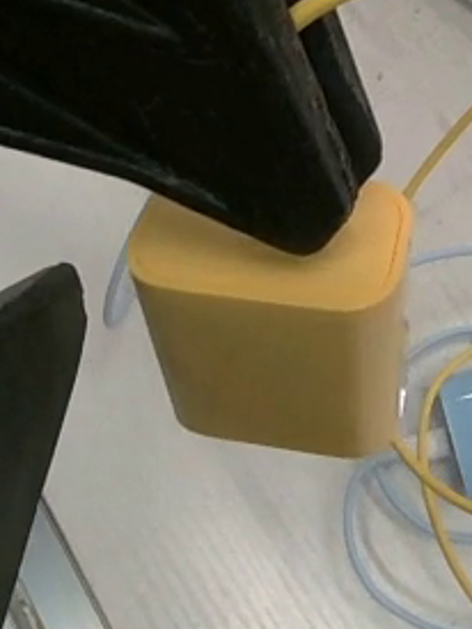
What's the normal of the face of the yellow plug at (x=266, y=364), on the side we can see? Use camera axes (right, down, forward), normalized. x=-0.29, y=0.75, z=-0.59
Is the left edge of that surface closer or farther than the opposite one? Farther
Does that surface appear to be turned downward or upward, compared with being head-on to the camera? Down
